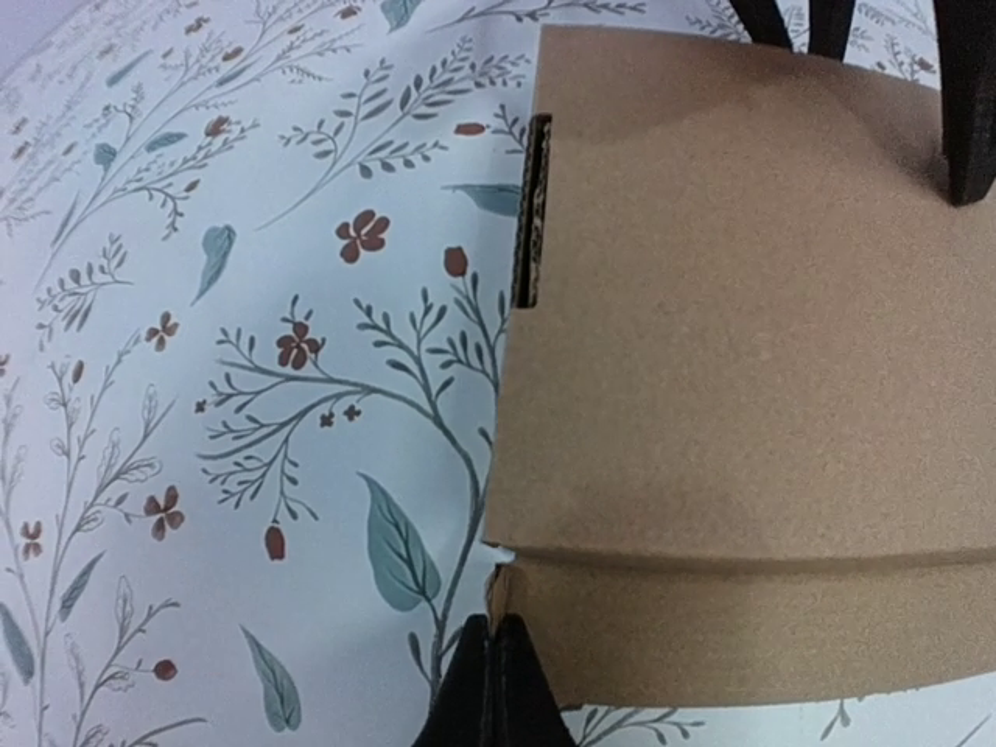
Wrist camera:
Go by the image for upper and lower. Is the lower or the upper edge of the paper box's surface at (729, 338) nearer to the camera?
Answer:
lower
